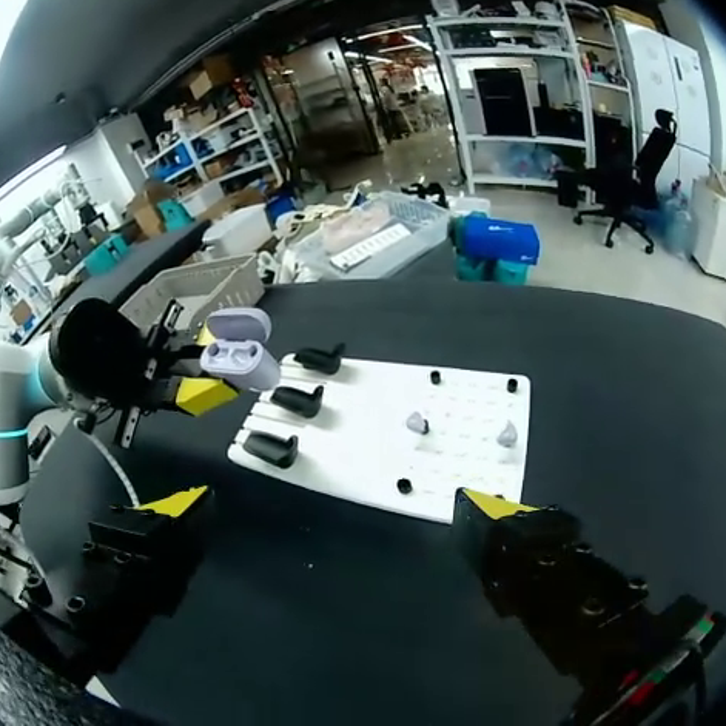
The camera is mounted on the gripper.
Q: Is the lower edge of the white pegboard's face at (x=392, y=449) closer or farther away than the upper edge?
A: closer
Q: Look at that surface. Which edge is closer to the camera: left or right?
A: right
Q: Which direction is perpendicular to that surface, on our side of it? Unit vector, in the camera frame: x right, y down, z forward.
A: [-0.24, -0.67, -0.70]
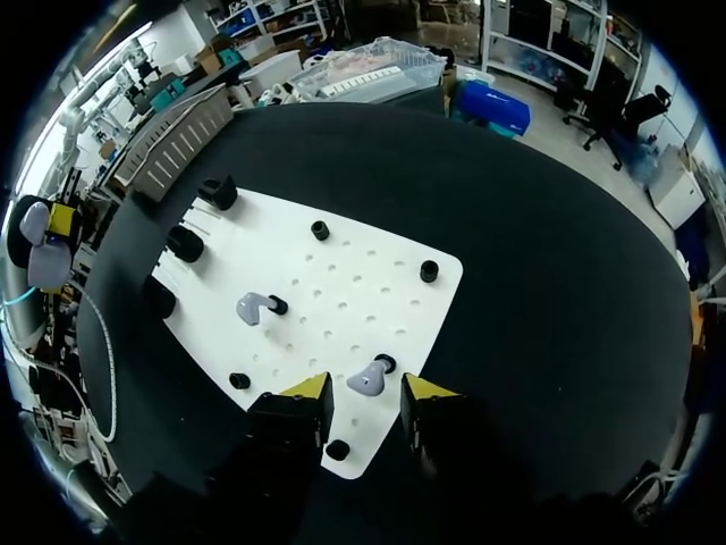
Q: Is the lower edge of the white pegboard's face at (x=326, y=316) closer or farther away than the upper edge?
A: closer
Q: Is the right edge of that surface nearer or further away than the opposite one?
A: nearer
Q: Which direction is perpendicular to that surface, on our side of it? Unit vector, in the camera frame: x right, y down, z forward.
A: [-0.18, -0.38, -0.91]
